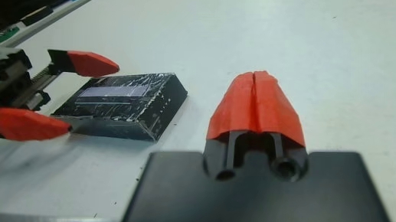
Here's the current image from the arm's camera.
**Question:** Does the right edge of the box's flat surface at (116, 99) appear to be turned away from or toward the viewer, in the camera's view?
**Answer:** Toward

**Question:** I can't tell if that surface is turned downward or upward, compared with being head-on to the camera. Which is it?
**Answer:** Up

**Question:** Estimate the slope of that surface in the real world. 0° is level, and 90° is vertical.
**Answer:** 2°

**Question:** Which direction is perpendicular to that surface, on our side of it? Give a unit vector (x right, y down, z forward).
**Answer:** x=-0.43, y=-0.66, z=-0.62

